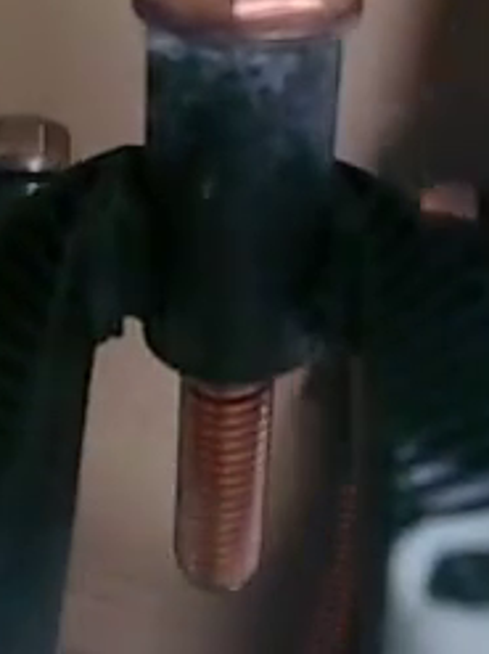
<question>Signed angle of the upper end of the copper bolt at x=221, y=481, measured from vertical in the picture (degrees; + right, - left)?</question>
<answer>3</answer>
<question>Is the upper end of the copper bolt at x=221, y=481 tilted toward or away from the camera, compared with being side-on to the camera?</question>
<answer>Toward the camera.</answer>
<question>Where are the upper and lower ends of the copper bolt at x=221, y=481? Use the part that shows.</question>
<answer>x=227, y=380 and x=215, y=589</answer>
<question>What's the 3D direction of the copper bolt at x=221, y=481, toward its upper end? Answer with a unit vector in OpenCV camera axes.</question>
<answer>[0.05, -0.76, -0.64]</answer>
